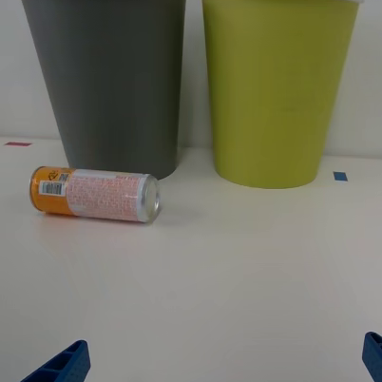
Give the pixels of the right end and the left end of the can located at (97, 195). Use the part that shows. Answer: (159, 201) and (29, 188)
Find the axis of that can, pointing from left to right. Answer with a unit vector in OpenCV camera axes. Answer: (0.97, 0.09, -0.22)
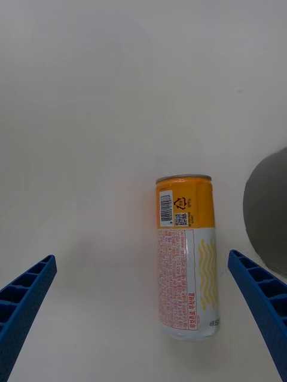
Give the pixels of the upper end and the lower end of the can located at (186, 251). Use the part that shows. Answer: (186, 174) and (187, 340)
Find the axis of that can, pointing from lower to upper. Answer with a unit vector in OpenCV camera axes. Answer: (0.02, -0.99, 0.16)
